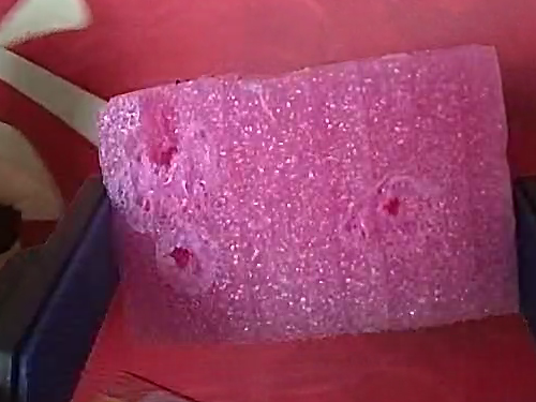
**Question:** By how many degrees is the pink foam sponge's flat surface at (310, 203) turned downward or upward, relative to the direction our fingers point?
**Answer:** Upward by 17°.

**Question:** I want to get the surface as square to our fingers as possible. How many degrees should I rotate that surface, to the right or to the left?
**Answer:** Turn it to the right by 7°.

